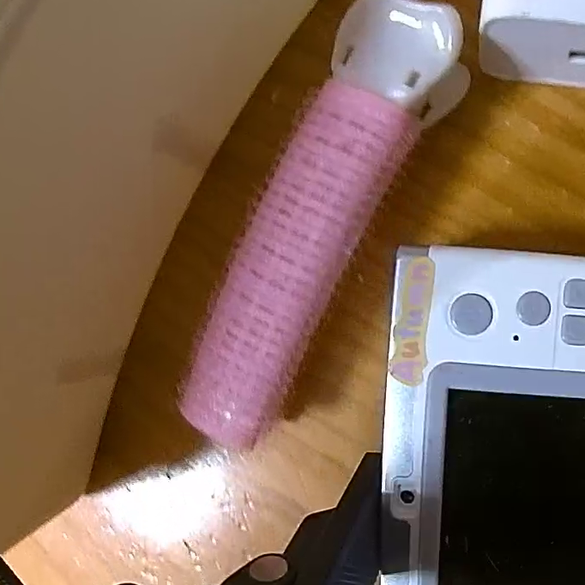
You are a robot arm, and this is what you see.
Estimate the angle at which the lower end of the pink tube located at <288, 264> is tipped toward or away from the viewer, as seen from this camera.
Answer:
Away by 8 degrees.
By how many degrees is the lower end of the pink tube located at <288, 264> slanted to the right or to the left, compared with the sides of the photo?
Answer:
Left by 25 degrees.
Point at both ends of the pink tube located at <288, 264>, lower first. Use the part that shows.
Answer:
<216, 441> and <378, 94>
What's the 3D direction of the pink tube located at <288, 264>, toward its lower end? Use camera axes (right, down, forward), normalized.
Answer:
x=-0.42, y=0.89, z=0.17
